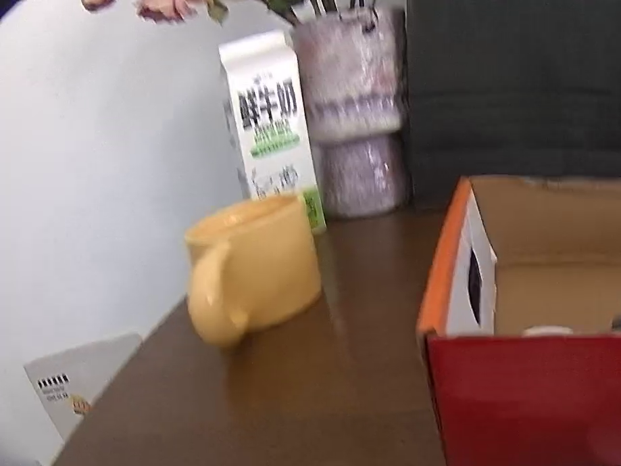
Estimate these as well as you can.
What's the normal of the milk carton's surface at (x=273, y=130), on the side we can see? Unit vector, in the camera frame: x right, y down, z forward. x=0.30, y=0.17, z=-0.94
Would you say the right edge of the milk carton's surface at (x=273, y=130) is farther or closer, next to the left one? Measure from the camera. farther
